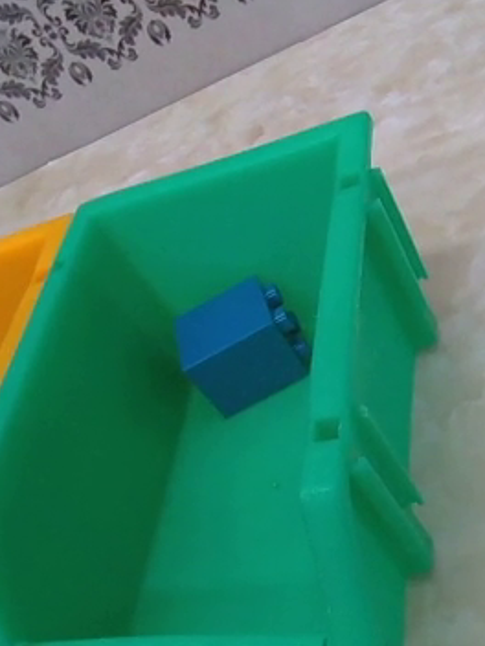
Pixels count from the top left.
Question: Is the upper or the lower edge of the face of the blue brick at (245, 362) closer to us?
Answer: Upper.

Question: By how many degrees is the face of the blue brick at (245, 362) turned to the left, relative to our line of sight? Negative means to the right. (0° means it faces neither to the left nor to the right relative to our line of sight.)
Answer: -12

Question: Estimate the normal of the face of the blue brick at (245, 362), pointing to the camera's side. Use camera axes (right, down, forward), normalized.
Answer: x=0.15, y=0.58, z=-0.80

